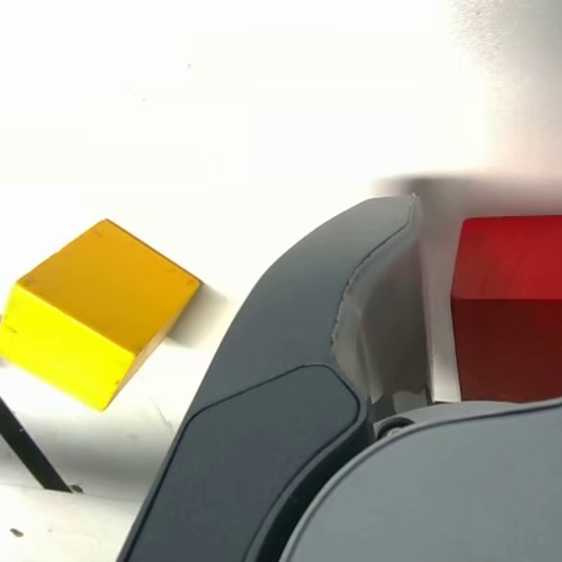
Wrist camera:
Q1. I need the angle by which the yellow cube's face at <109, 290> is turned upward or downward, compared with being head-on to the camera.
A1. 34° upward

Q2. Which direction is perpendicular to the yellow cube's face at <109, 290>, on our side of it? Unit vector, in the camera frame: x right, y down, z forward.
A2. [0.43, -0.55, -0.71]

